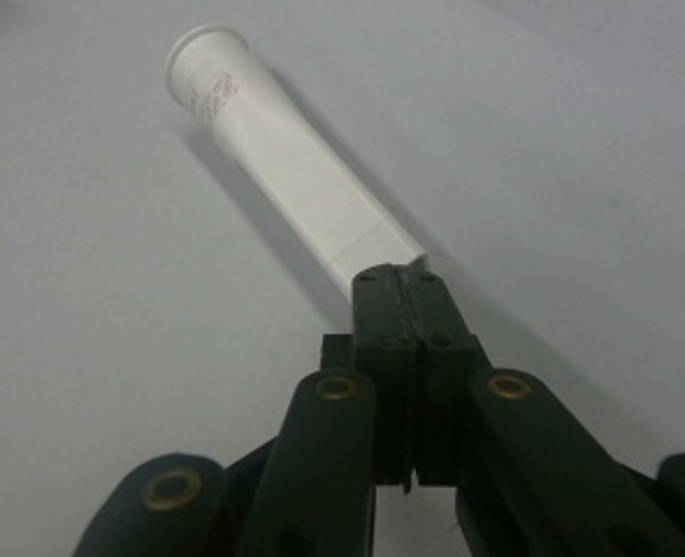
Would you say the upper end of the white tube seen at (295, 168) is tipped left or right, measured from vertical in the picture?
Left.
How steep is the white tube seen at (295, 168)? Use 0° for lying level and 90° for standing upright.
10°.
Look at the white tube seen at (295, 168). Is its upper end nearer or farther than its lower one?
Farther.
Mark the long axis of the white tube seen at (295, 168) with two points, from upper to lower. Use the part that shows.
(184, 36) and (391, 284)
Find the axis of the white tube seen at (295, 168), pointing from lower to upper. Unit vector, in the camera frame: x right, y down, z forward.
(-0.61, -0.76, 0.24)
